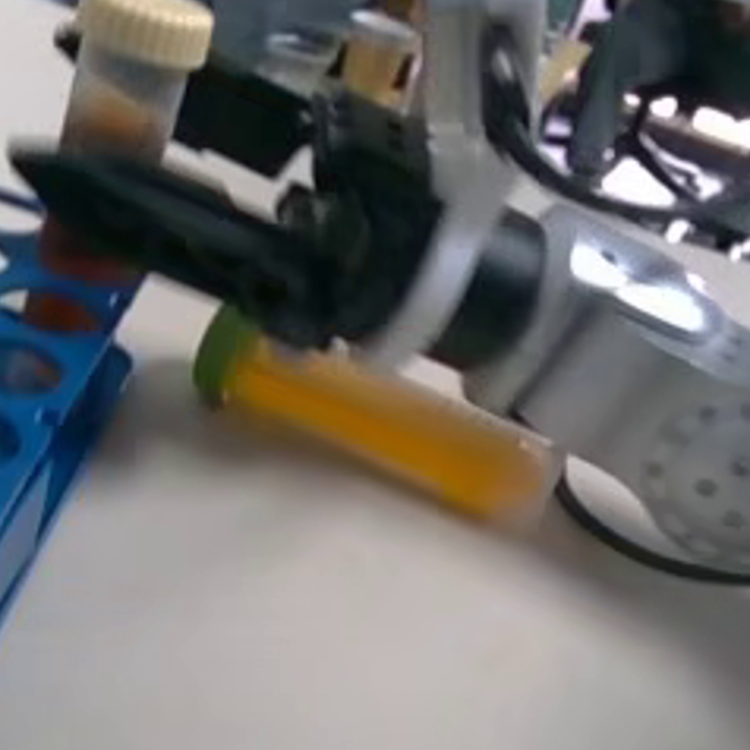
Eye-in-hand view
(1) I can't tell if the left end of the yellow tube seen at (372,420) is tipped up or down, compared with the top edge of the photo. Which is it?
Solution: up
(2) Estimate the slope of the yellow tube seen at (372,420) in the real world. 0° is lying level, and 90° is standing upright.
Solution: 0°
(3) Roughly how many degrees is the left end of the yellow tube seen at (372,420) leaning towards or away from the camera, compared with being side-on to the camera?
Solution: 4° away from the camera
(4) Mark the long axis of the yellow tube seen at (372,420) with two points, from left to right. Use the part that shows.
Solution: (198,349) and (549,492)
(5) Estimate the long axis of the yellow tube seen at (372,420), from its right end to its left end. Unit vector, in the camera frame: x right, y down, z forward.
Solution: (-0.92, -0.38, 0.09)
